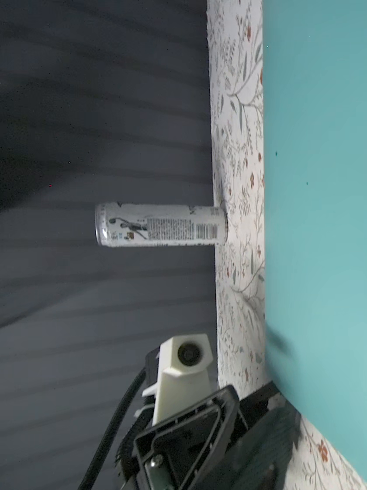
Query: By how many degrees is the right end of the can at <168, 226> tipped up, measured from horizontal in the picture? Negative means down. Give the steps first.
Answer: Ends: right <227, 227>; left <95, 225>
Result: -1
